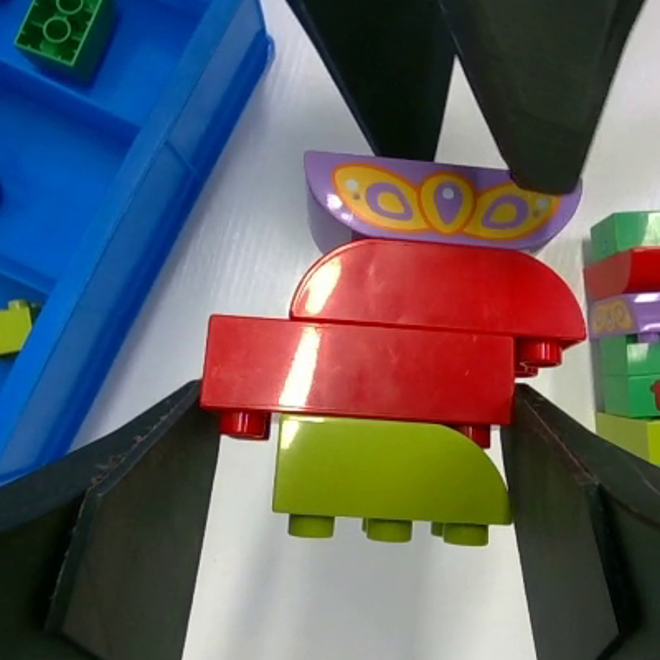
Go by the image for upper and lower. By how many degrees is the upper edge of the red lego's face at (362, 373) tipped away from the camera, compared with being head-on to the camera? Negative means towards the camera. 10
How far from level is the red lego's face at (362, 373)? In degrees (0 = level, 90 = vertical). 11 degrees
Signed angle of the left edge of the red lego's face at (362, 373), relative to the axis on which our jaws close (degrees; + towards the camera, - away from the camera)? 4
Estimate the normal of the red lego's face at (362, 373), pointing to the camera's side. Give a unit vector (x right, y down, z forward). x=-0.02, y=-0.24, z=-0.97
